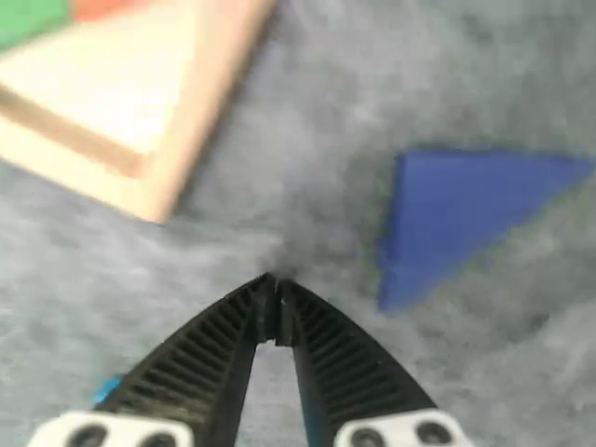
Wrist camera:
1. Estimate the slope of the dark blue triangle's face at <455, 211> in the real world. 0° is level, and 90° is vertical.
3 degrees
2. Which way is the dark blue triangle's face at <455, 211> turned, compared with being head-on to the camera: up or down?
down
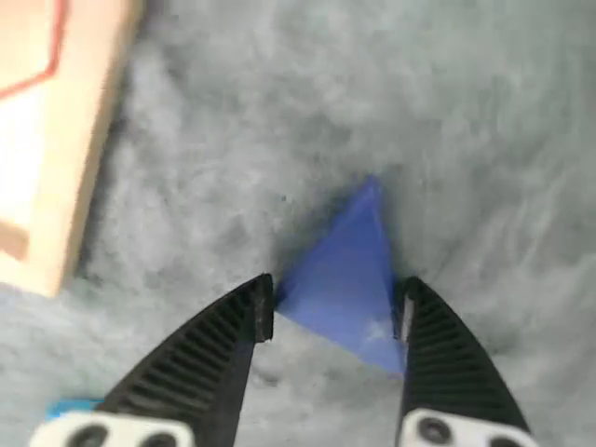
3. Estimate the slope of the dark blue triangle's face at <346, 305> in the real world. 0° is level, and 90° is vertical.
1 degree
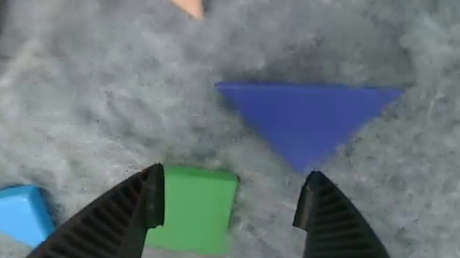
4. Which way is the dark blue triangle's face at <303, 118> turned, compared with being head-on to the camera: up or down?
down
